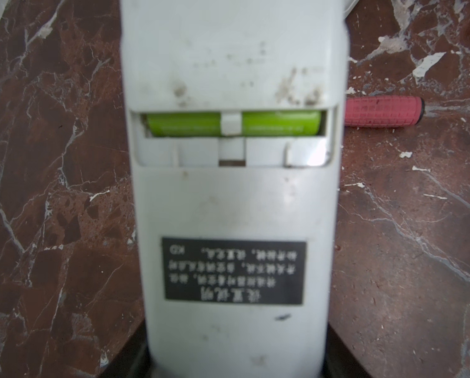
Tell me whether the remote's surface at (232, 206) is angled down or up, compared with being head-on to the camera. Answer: down
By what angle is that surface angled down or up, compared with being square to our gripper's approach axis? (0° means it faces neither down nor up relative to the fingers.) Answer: 17 deg up
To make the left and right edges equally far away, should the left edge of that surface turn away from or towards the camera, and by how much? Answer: turn it 5 deg towards the camera
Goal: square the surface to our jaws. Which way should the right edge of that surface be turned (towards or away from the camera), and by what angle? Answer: turn it 4 deg away from the camera
